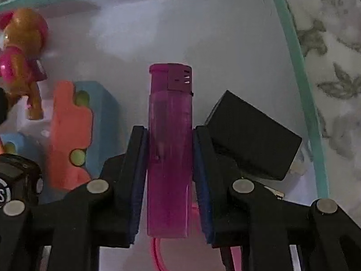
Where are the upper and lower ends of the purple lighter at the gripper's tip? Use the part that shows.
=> (171, 63) and (166, 239)
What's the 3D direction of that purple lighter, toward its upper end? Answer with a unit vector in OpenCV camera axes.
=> x=0.02, y=-0.99, z=0.11
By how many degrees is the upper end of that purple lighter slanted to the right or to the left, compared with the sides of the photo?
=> 2° right.
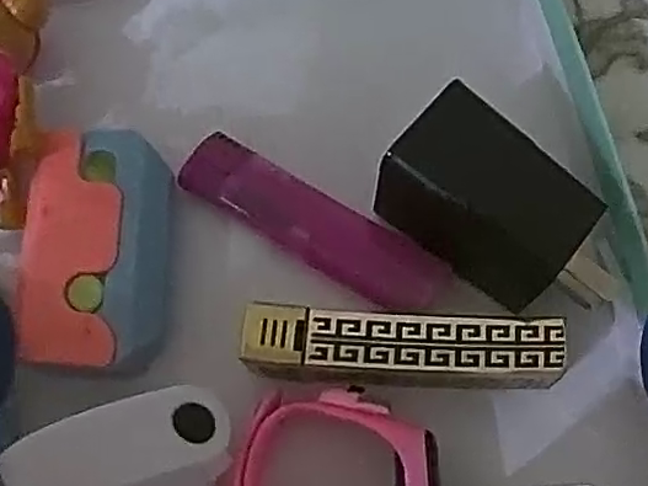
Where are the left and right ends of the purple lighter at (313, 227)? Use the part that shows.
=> (190, 152) and (438, 299)
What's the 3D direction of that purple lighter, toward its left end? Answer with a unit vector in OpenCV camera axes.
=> x=-0.84, y=-0.50, z=0.22
